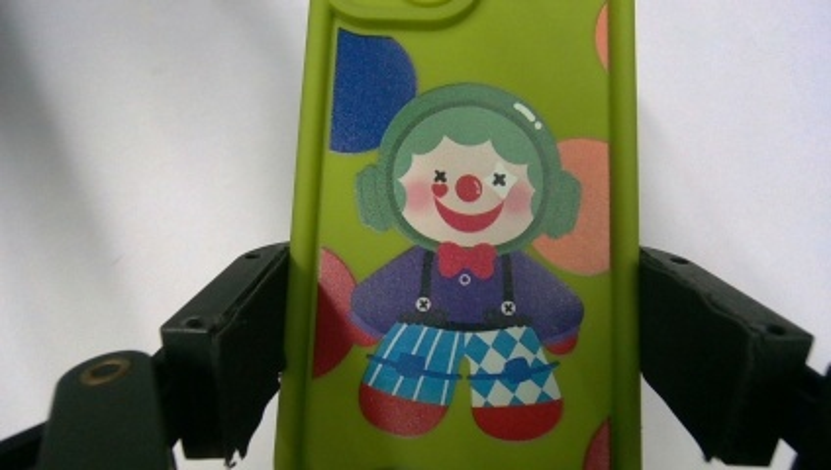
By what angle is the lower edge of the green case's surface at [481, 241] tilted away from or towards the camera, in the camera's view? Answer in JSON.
{"direction": "towards", "degrees": 3}

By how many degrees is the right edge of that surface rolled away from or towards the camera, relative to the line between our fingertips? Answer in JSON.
{"direction": "towards", "degrees": 2}

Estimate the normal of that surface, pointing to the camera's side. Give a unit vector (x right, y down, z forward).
(-0.03, -0.07, -1.00)

